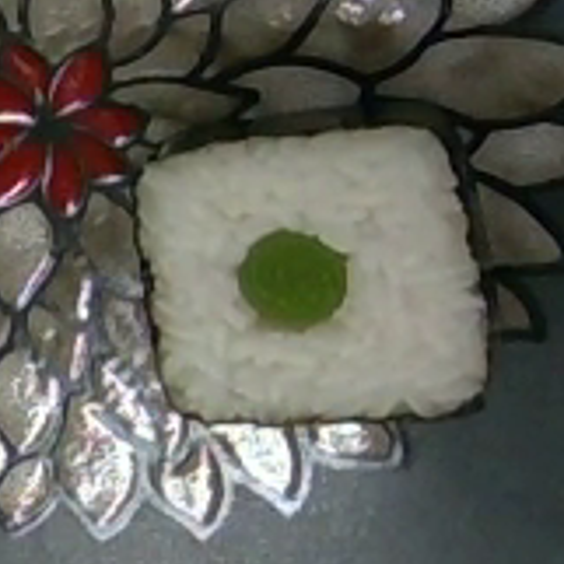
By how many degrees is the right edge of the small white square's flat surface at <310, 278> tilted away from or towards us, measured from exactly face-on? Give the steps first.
Normal (right, down, forward): x=-0.13, y=0.21, z=-0.97
Result: 7° towards
